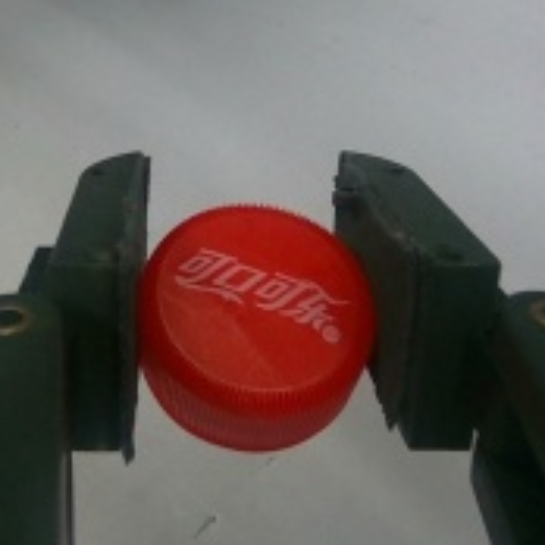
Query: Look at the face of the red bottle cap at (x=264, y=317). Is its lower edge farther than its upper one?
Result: nope
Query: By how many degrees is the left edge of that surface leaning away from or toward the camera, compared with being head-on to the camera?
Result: toward by 11 degrees
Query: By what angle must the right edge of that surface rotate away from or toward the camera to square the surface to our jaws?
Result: turn it toward the camera by 3 degrees
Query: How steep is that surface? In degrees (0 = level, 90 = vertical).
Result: 14 degrees
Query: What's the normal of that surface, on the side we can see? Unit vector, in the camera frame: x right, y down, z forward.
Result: [0.18, -0.47, -0.86]
